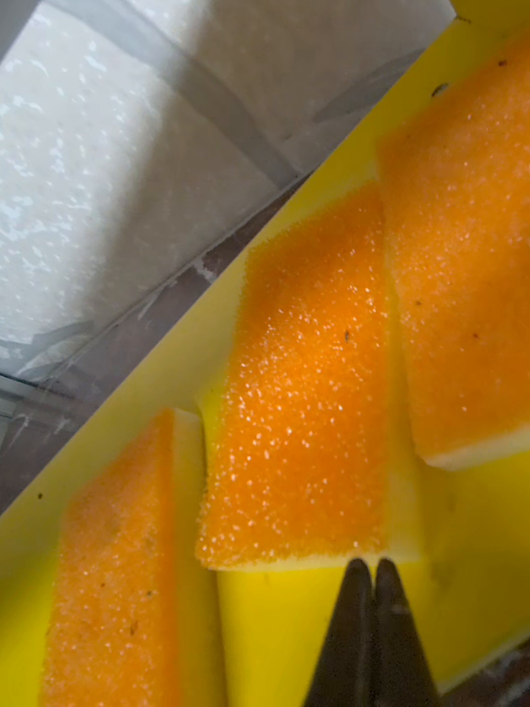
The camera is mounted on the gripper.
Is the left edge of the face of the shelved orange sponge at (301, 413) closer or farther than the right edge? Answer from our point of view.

farther

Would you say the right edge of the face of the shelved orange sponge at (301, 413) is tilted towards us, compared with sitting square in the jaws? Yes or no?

yes

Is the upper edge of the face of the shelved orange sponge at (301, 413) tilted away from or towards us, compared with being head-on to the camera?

away

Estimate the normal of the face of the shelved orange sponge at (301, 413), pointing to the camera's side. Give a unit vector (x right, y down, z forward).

[-0.73, -0.37, -0.58]

